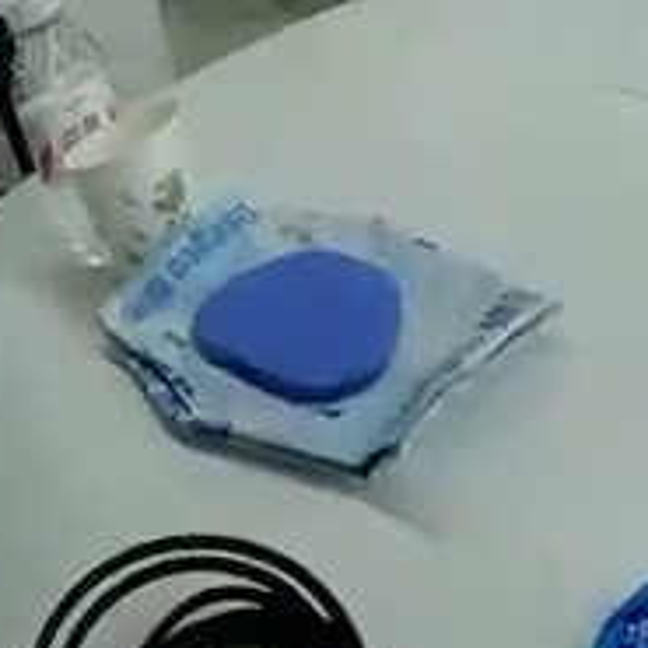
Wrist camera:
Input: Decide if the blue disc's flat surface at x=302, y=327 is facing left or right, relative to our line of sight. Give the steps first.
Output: Normal (right, down, forward): x=-0.30, y=-0.73, z=-0.61
Result: Left.
